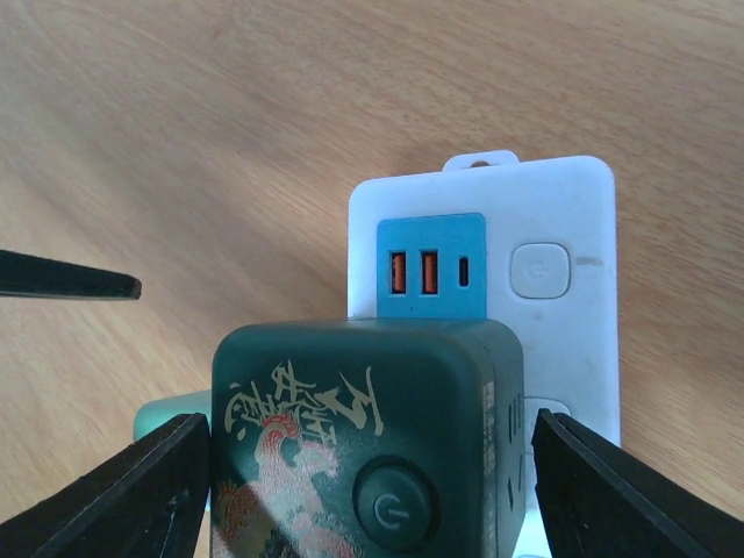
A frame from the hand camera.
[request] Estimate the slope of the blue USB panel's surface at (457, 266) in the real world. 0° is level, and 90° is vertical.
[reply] 1 deg.
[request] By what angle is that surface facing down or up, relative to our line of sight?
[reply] Up by 3 deg.
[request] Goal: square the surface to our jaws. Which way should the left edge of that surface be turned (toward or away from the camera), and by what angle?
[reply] Turn it toward the camera by 25 deg.
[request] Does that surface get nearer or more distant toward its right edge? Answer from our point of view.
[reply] Nearer.
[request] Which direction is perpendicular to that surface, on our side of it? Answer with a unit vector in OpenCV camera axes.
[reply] x=-0.42, y=-0.03, z=-0.91
